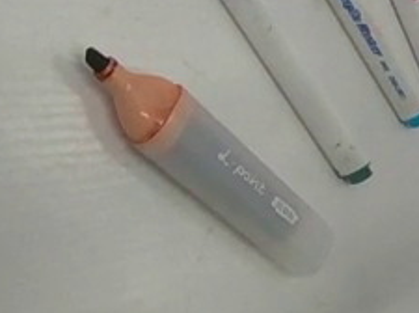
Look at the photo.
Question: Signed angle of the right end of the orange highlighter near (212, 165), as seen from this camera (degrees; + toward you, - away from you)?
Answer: -27

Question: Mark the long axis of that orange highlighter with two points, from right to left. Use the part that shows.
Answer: (322, 265) and (86, 51)

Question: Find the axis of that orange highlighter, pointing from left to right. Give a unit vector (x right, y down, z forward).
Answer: [0.65, 0.62, 0.44]

